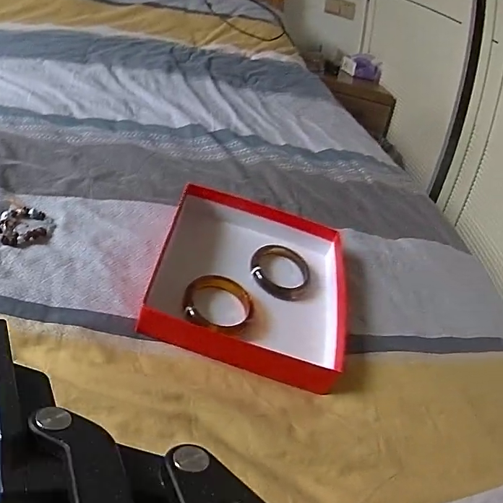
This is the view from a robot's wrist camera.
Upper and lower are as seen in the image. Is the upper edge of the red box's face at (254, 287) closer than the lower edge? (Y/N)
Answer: N
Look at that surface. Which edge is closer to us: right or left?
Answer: left
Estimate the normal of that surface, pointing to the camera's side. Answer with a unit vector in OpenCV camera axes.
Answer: [0.31, -0.72, -0.62]
